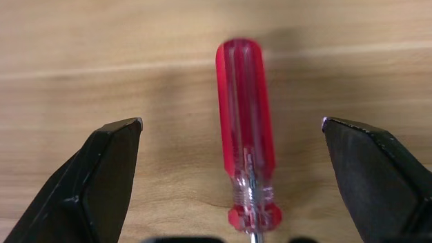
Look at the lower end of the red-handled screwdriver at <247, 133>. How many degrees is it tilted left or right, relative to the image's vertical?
Right by 5 degrees.
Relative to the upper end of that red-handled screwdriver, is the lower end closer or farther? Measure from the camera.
Closer.
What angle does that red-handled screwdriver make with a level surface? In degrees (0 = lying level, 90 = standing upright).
1 degree.
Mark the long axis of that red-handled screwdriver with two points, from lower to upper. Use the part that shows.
<255, 235> and <239, 38>
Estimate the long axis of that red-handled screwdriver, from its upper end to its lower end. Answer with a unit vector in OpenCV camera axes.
[0.05, 0.98, -0.18]
